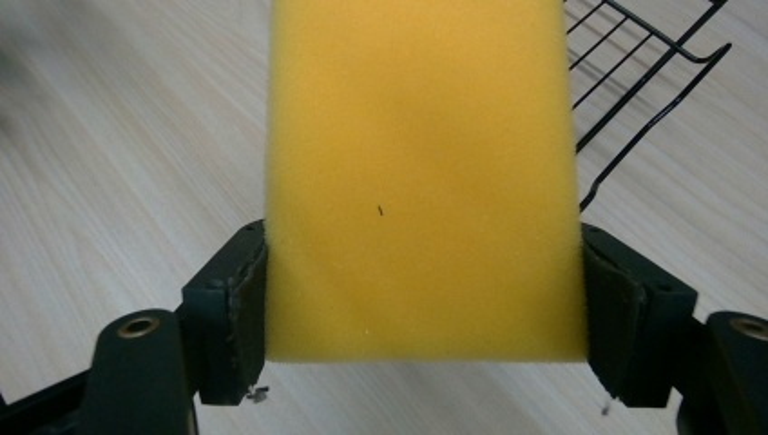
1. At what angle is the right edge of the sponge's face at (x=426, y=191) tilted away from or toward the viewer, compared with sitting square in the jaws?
Toward the viewer by 1°.
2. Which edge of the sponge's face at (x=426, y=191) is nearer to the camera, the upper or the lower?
The lower edge.
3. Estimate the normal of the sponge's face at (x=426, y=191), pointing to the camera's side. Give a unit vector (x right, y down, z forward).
[-0.01, -0.09, -1.00]
